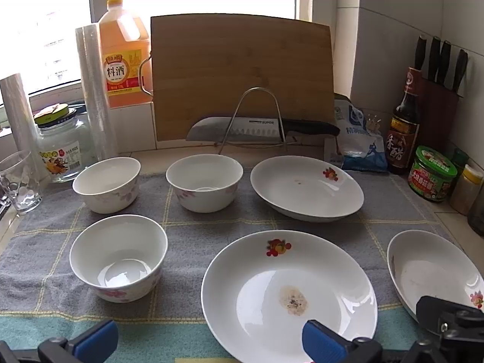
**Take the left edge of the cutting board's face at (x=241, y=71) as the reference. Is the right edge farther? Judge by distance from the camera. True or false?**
True.

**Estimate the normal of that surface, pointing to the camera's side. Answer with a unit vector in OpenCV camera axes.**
x=0.21, y=0.21, z=-0.95

